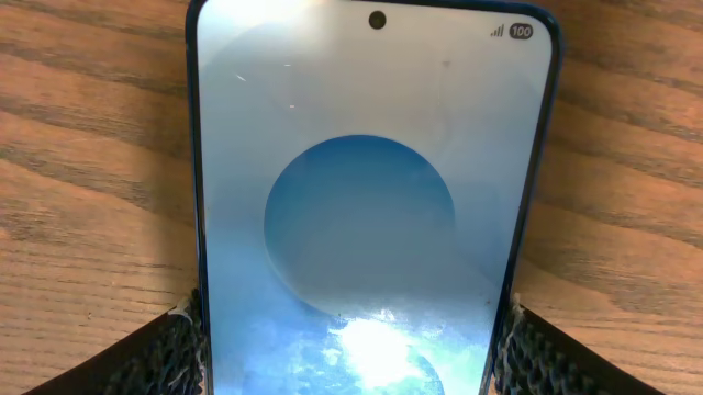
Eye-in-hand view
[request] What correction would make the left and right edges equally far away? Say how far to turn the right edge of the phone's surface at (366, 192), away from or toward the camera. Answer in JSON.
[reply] {"turn": "toward", "degrees": 3}
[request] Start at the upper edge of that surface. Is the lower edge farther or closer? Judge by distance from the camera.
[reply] Farther
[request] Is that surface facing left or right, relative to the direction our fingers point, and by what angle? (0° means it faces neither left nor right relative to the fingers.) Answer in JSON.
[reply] {"direction": "right", "degrees": 1}
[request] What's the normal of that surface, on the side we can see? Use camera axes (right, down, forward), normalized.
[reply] (0.02, 0.31, -0.95)
